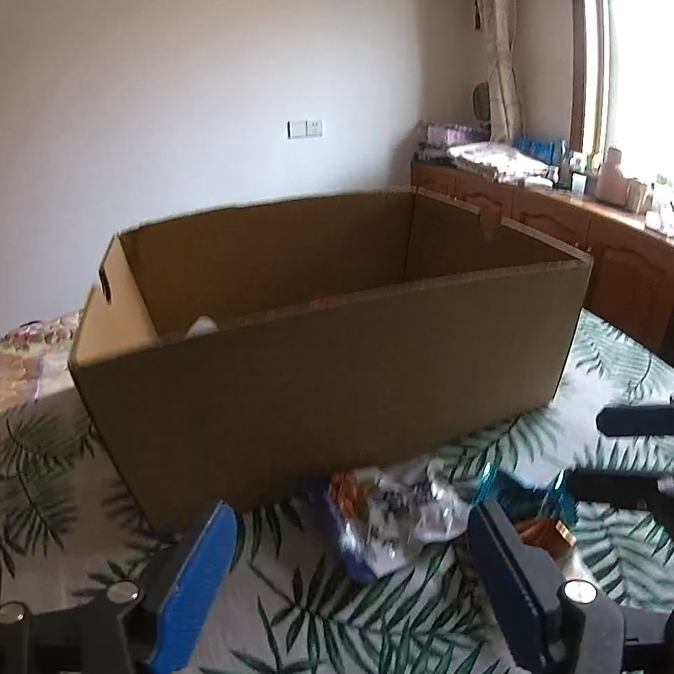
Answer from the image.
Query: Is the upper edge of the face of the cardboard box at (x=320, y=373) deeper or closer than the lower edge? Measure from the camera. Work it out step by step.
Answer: Normal (right, down, forward): x=0.39, y=0.49, z=-0.78
Result: closer
